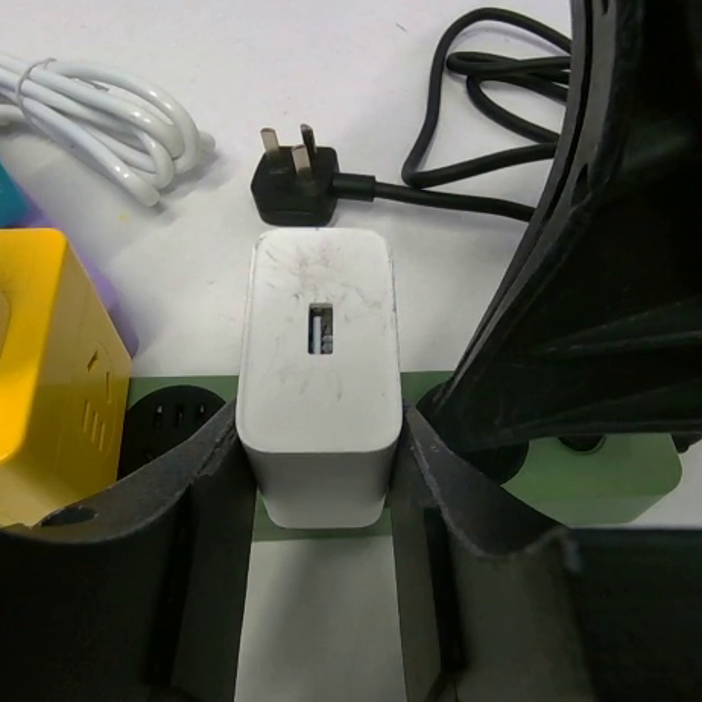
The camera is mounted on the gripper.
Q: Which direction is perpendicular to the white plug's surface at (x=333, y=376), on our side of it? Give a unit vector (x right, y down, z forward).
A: [0.04, -0.53, -0.85]
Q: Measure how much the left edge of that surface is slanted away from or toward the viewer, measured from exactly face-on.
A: toward by 1 deg
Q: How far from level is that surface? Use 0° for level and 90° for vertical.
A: 1 deg
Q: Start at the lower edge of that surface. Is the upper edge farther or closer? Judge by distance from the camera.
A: farther
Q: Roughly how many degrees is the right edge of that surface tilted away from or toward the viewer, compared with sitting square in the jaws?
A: away by 2 deg
